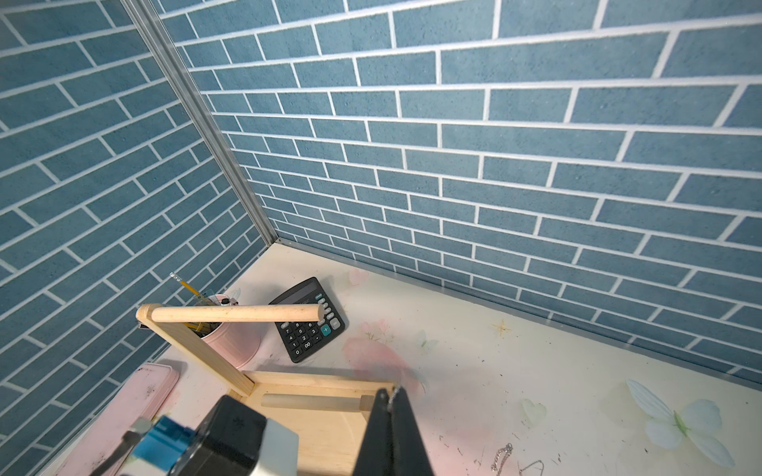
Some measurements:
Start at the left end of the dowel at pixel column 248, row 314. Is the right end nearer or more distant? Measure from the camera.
nearer
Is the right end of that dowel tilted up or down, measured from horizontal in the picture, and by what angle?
up by 1 deg
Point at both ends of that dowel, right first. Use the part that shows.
column 324, row 313 and column 150, row 315
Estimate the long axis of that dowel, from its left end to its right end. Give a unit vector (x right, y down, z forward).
(0.98, -0.06, -0.18)
